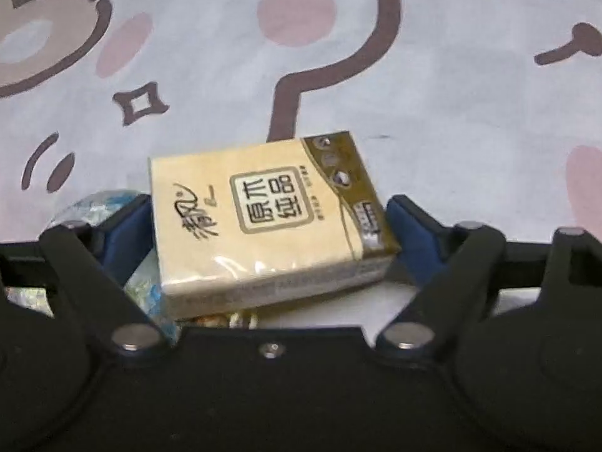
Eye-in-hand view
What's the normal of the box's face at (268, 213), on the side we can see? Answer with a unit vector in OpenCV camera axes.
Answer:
x=0.08, y=-0.44, z=-0.89
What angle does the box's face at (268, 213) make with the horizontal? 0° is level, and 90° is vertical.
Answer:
22 deg
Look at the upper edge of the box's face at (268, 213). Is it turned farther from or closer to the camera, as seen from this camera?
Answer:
farther
